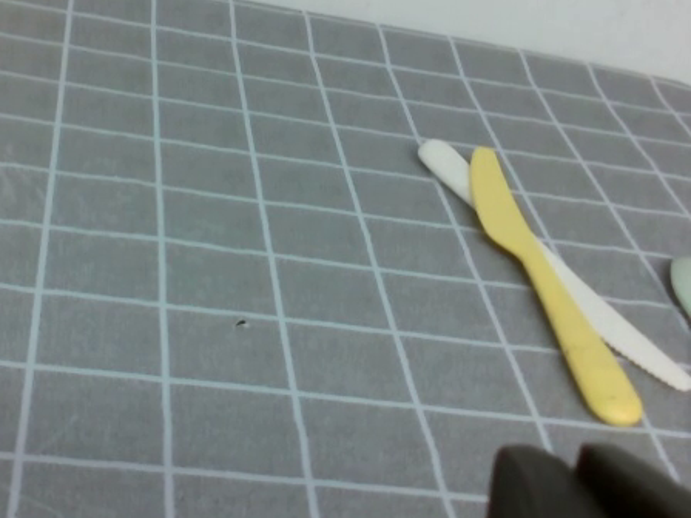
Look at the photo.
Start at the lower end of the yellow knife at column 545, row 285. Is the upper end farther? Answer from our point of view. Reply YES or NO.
YES

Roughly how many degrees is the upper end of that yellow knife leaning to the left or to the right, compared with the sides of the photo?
31° left.

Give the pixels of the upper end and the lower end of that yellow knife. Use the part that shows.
column 467, row 154 and column 629, row 425

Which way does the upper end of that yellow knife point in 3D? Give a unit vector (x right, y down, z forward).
(-0.24, -0.65, 0.72)

